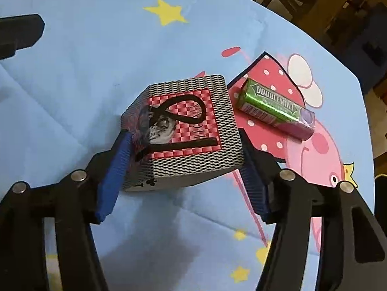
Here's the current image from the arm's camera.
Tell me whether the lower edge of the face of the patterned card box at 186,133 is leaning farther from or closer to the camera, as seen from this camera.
Closer to the camera
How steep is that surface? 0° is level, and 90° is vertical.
17 degrees
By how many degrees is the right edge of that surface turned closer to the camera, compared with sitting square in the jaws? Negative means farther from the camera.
1
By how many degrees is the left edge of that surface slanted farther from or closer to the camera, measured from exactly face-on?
1 degree closer to the camera
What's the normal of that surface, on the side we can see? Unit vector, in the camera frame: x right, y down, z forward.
[0.04, -0.33, -0.94]
